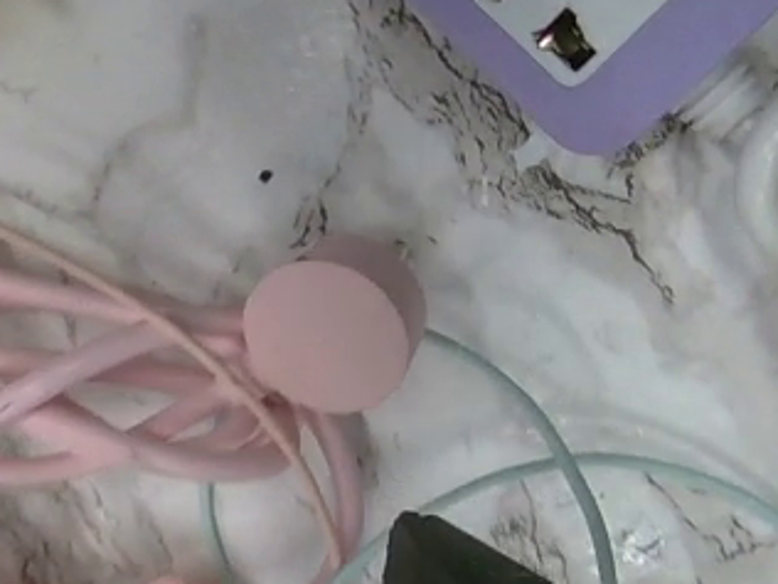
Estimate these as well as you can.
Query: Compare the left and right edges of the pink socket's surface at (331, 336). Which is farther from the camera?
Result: left
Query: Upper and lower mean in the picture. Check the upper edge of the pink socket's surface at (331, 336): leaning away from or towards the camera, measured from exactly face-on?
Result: towards
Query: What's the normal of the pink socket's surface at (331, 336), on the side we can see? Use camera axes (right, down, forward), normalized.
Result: x=-0.23, y=0.39, z=-0.89
